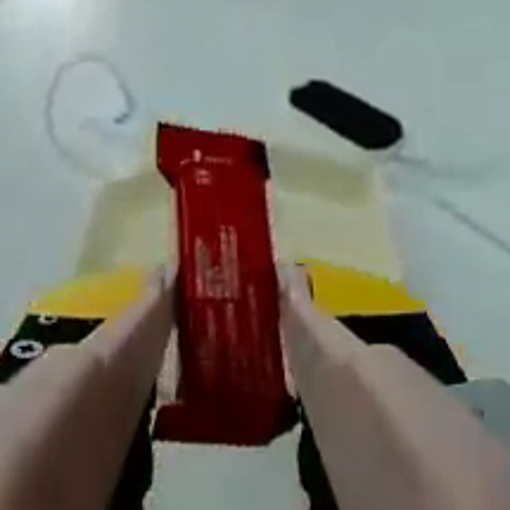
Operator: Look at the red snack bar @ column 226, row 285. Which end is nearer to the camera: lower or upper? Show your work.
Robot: Ends: upper column 218, row 121; lower column 235, row 446
Axis, lower to upper (right, down, forward): [-0.08, -0.91, 0.42]
Result: lower
